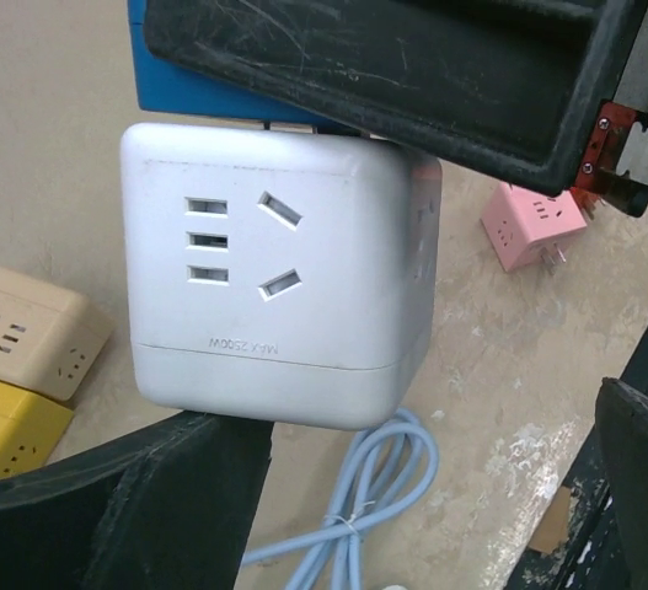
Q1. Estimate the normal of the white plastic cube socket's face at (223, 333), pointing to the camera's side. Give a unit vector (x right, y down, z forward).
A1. x=-0.31, y=0.18, z=-0.93

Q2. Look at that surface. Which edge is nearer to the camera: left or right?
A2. right

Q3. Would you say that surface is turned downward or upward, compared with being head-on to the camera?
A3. down

